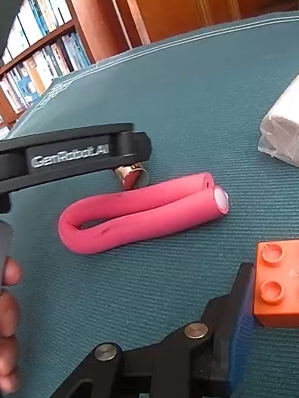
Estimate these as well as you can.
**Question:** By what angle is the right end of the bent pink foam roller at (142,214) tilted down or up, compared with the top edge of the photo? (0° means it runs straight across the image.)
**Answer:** 15 degrees up

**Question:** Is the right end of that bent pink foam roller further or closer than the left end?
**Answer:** Closer

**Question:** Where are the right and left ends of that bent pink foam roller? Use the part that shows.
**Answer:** (227,191) and (59,237)

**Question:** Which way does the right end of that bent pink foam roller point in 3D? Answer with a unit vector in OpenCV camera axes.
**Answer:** [0.84, -0.24, -0.48]

